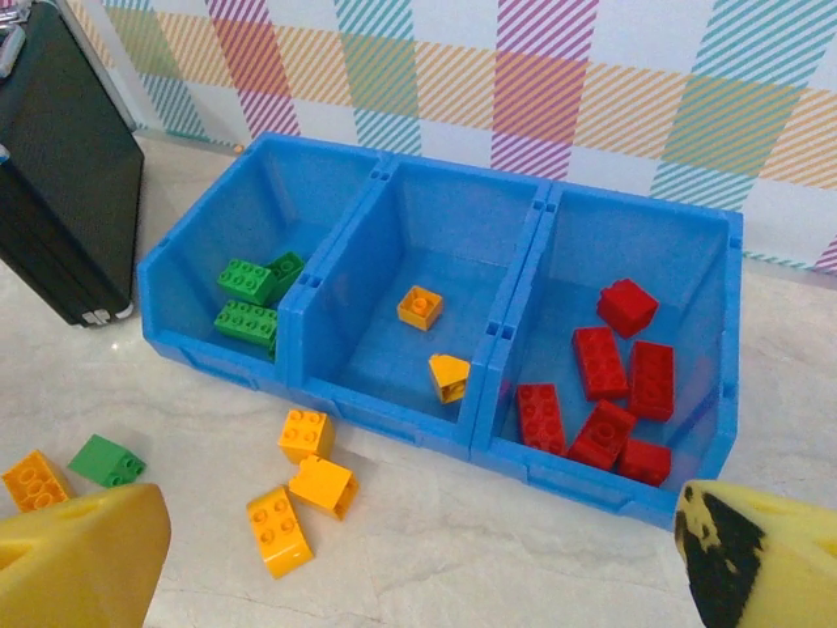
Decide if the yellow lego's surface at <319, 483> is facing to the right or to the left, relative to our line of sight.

left

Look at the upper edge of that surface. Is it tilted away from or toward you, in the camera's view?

away

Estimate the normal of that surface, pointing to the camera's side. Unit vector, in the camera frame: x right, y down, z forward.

x=-0.08, y=-0.59, z=-0.80

